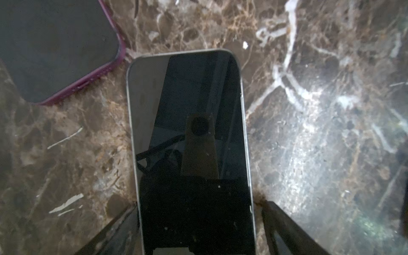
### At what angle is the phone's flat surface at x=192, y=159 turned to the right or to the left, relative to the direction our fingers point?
0 degrees

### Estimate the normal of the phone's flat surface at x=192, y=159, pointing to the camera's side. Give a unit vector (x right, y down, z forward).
(0.02, 0.02, -1.00)

